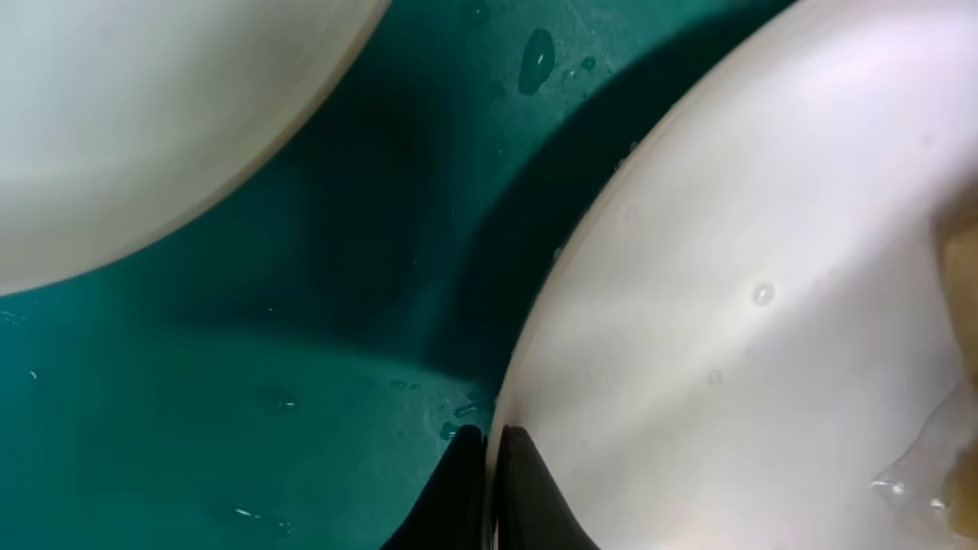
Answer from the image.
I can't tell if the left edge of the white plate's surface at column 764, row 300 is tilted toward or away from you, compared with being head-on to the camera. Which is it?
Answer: Toward
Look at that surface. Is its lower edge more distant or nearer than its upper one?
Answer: More distant
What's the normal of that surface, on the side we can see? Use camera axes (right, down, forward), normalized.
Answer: x=0.16, y=0.30, z=-0.94
